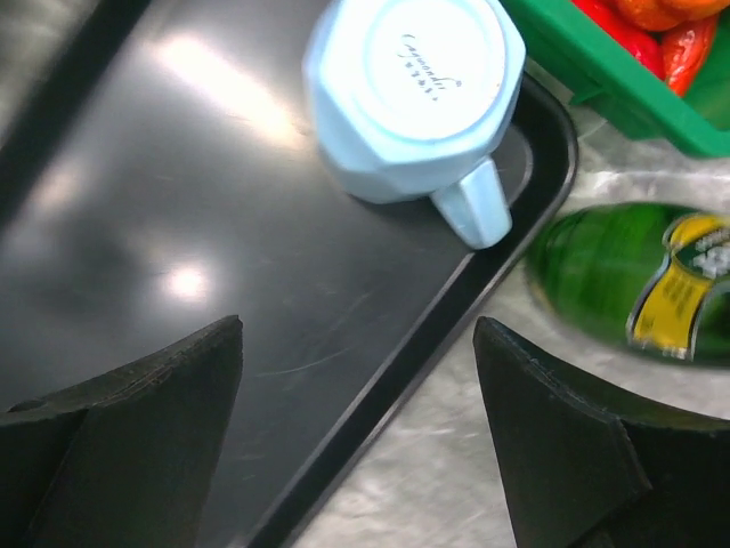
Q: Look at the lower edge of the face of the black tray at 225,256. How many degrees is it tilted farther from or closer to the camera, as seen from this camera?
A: Farther by 7 deg.
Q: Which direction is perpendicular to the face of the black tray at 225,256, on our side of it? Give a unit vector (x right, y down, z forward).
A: x=0.04, y=0.15, z=-0.99
